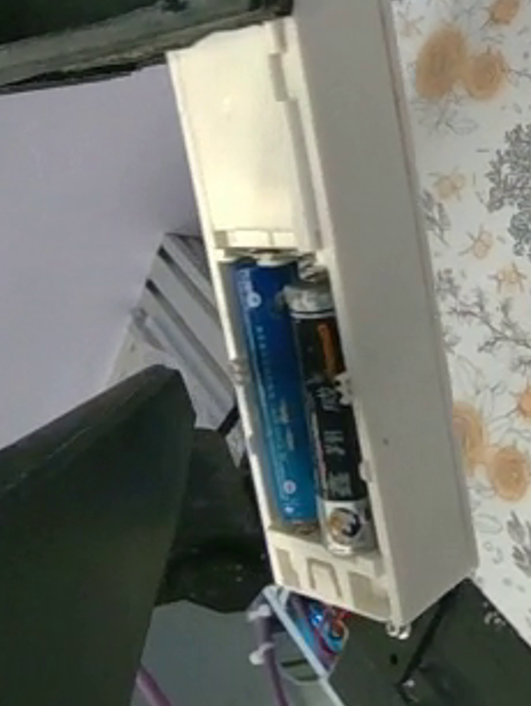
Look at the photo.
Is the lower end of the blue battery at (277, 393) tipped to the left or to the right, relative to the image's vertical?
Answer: right
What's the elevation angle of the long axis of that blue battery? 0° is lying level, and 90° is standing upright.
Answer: 21°
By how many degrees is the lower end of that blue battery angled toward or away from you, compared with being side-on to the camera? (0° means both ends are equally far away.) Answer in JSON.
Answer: {"direction": "away", "degrees": 16}
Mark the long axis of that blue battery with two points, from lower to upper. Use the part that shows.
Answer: (302, 533) and (253, 257)
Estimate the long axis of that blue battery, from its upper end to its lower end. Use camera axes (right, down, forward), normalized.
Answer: [0.18, 0.96, 0.24]
